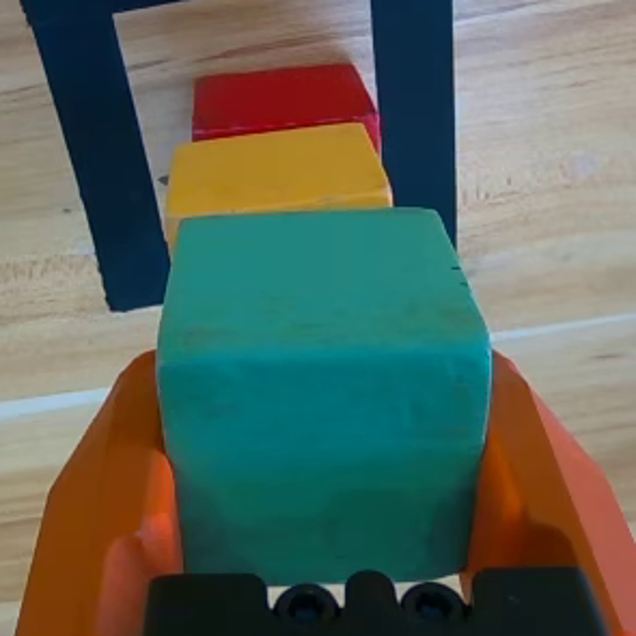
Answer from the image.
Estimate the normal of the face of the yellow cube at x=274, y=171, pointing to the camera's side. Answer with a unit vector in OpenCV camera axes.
x=-0.09, y=-0.84, z=-0.53
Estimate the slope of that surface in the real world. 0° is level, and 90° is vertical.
90 degrees
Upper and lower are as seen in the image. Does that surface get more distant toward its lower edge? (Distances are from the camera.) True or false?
false
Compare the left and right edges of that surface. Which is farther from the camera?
the left edge
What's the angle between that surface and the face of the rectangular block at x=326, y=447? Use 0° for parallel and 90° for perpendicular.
88 degrees
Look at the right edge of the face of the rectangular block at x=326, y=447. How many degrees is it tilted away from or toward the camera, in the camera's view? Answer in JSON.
{"direction": "away", "degrees": 6}
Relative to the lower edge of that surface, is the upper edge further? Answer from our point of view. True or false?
false
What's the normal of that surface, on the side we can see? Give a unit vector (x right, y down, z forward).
x=0.07, y=0.50, z=-0.86
